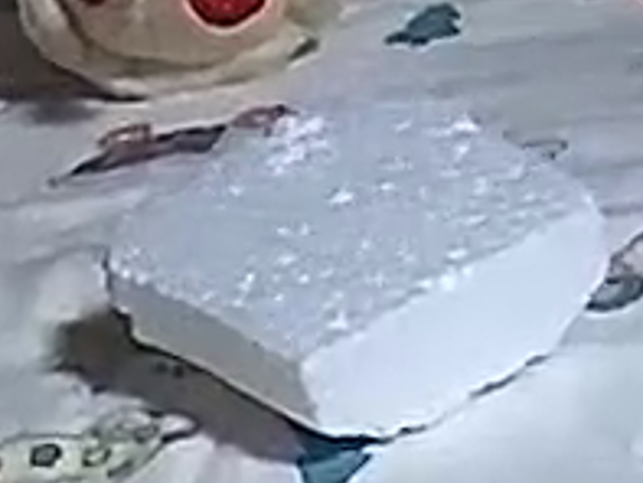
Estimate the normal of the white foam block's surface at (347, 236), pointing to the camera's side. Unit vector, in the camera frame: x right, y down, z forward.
(-0.21, -0.81, -0.54)
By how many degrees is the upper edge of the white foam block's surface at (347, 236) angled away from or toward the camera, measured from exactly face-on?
56° away from the camera
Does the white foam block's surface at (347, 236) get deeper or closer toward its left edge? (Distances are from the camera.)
deeper
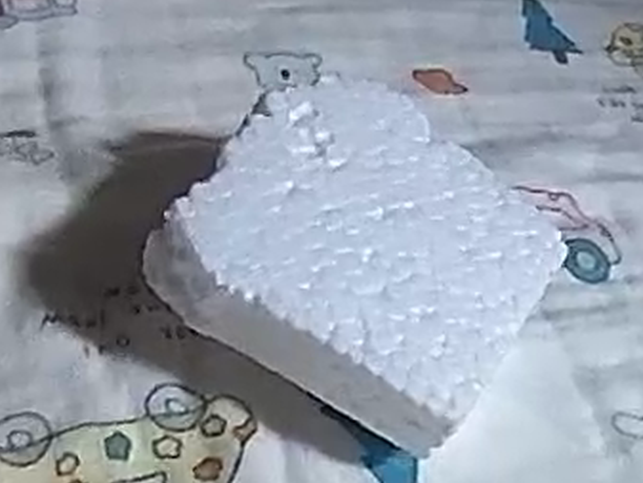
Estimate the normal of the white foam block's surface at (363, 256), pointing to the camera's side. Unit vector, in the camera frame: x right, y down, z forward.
(0.35, -0.56, -0.75)
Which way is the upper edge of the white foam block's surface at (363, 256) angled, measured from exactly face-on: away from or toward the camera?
away from the camera
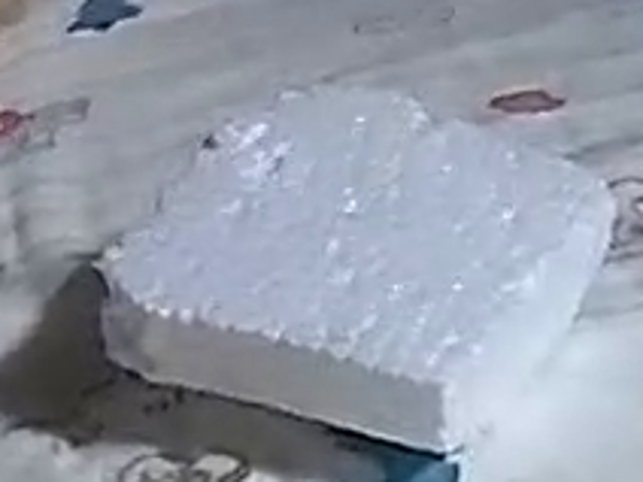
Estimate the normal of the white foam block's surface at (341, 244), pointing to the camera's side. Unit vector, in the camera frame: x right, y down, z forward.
(-0.01, -0.77, -0.64)
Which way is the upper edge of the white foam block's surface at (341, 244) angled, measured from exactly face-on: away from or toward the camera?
away from the camera
